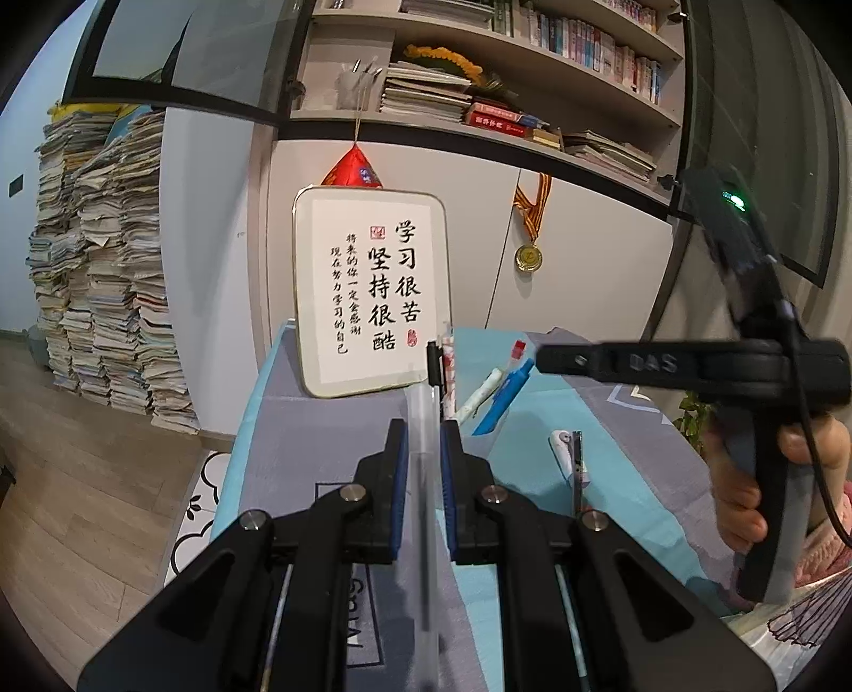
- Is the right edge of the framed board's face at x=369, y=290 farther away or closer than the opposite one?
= Farther away.
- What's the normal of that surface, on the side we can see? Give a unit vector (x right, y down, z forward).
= x=0.46, y=0.08, z=-0.89
